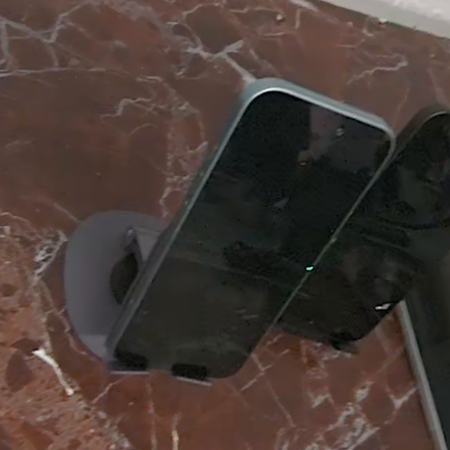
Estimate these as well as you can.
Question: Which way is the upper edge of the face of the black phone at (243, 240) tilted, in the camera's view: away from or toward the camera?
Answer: Toward

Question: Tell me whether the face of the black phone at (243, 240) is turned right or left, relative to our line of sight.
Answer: Right

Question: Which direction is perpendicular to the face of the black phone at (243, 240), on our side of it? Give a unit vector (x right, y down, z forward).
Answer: [0.26, 0.64, -0.73]

